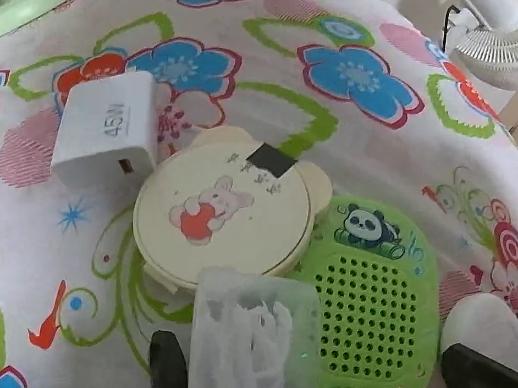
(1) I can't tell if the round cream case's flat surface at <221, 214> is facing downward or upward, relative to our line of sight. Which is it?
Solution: up
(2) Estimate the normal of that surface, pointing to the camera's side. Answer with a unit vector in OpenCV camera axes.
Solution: [-0.03, -0.56, -0.83]
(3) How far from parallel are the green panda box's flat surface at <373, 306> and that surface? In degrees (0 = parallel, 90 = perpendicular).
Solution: 7°
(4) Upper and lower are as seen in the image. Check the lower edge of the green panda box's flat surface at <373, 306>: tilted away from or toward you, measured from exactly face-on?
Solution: toward
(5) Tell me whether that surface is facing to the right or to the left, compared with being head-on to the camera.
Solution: right
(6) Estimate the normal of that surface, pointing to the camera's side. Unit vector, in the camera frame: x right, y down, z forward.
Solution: [0.09, -0.53, -0.85]
